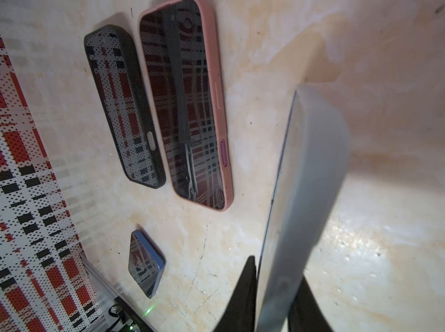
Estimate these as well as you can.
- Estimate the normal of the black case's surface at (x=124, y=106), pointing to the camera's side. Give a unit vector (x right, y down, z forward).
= (-0.61, 0.36, -0.71)
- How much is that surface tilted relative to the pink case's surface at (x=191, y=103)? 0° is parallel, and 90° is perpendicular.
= 4°.
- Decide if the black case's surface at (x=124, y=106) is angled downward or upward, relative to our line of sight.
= Down.
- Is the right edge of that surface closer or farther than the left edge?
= Closer.
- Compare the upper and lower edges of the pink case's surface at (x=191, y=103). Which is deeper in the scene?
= Lower.
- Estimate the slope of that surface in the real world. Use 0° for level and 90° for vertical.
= 1°.
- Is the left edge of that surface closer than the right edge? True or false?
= False.
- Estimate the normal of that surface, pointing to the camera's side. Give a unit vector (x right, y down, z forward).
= (-0.66, 0.33, -0.68)
